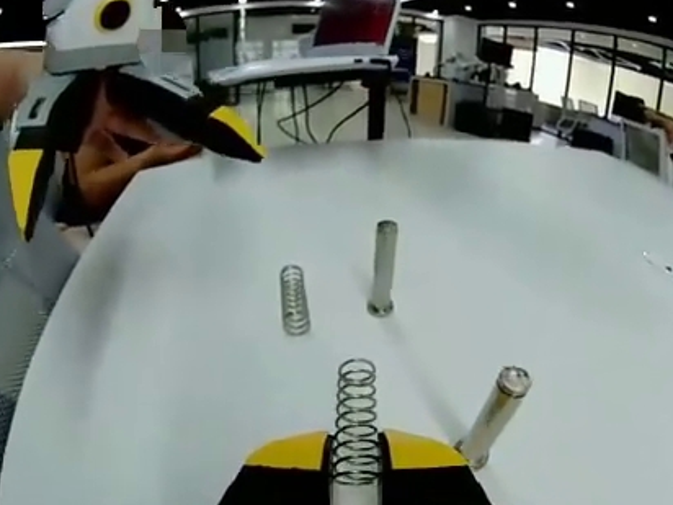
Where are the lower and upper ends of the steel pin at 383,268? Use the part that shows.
378,316 and 388,220

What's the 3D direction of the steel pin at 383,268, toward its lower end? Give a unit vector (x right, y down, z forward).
[0.00, 0.84, 0.54]

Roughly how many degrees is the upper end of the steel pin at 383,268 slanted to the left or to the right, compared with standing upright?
to the right by 1 degree

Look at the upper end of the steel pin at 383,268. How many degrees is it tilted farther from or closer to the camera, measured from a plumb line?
closer to the camera by 2 degrees

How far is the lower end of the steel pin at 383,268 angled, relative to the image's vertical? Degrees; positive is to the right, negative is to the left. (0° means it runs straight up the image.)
-6

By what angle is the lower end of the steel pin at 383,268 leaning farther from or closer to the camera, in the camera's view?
farther from the camera by 36 degrees

